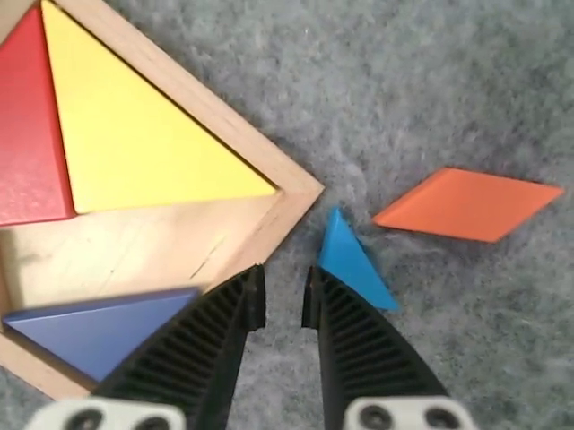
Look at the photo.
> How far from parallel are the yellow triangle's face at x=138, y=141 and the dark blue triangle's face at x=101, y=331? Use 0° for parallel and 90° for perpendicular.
1°
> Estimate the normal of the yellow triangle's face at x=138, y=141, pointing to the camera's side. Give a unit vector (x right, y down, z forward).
x=0.08, y=0.14, z=-0.99
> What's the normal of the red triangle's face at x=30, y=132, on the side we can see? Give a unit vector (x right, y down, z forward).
x=0.07, y=0.13, z=-0.99
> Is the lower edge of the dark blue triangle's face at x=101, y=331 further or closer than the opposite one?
further
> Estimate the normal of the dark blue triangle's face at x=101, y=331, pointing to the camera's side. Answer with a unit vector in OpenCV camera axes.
x=0.09, y=0.15, z=-0.98
